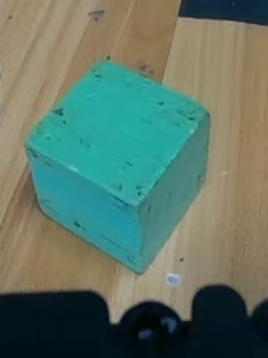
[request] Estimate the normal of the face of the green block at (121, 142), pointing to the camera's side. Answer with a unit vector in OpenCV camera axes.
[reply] [-0.03, -0.55, -0.84]
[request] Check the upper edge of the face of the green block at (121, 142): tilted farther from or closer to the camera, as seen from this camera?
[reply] Farther
